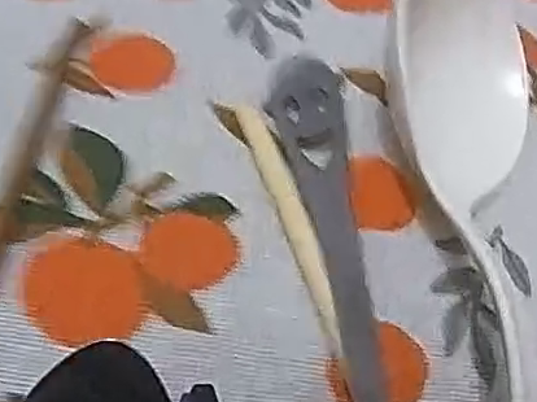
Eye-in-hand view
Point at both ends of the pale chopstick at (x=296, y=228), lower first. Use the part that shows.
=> (x=344, y=358) and (x=244, y=100)
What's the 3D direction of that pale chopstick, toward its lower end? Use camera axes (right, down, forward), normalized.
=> (0.30, 0.79, -0.54)
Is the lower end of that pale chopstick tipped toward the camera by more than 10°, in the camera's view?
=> Yes.
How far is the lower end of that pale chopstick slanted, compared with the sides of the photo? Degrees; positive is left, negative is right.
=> -21
